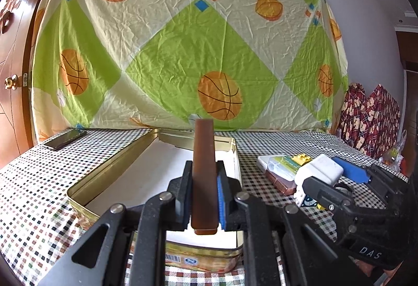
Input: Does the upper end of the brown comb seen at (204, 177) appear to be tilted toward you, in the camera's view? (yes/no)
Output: No.
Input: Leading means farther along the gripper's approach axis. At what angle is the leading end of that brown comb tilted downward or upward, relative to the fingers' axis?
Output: 31 degrees up.
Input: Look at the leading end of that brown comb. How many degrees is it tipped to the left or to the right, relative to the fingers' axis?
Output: 1 degree left.
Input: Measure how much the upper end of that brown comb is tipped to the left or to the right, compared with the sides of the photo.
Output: 1 degree left.
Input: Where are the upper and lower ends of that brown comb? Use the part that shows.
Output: (203, 119) and (205, 234)
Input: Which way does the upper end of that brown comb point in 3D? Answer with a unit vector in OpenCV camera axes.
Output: (-0.04, -0.80, 0.60)
